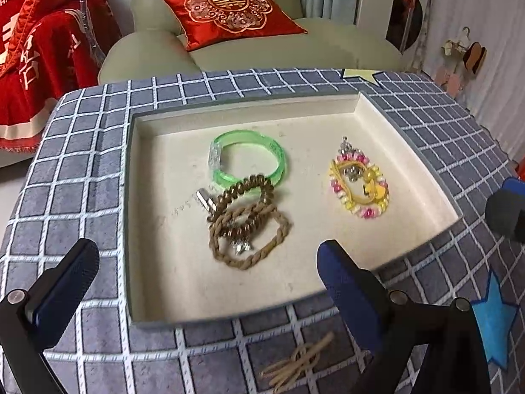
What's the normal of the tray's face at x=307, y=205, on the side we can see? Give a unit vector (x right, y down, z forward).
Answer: (0.13, -0.60, -0.79)
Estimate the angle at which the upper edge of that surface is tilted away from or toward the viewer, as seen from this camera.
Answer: away by 36 deg
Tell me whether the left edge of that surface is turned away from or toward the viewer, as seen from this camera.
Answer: toward
